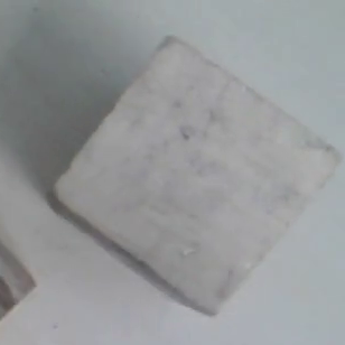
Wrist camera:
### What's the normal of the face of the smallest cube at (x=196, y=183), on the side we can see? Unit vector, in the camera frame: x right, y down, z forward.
x=0.18, y=-0.15, z=-0.97

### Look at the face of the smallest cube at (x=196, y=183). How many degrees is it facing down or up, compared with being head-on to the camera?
up by 8°

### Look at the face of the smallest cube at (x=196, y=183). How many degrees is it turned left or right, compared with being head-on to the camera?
right by 12°

